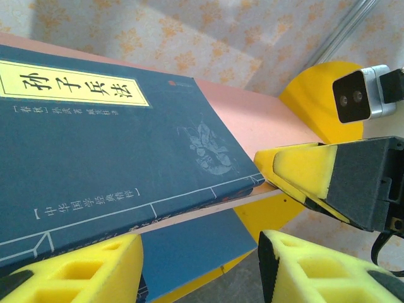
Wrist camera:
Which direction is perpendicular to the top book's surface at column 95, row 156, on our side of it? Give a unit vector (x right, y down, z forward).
(0.53, -0.60, -0.60)
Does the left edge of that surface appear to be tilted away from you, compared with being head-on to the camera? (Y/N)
N
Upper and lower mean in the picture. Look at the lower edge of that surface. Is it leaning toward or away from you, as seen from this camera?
Toward
